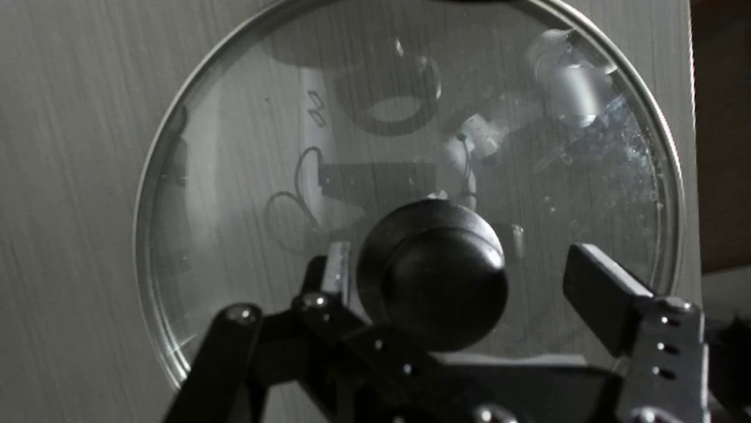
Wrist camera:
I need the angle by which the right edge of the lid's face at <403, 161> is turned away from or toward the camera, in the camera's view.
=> 7° away from the camera.
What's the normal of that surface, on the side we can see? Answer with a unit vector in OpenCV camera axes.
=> (0.06, 0.14, -0.99)
